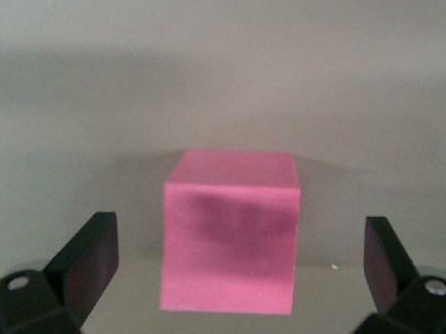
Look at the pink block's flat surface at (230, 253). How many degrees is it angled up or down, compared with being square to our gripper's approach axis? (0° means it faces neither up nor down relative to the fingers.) 4 degrees down.
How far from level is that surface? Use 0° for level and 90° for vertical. 5 degrees.
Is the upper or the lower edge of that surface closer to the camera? Upper.
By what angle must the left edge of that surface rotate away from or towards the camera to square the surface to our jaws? Turn it 2 degrees away from the camera.
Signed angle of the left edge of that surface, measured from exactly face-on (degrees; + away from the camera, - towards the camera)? 3
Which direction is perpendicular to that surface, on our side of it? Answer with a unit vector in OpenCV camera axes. [-0.07, 0.36, -0.93]
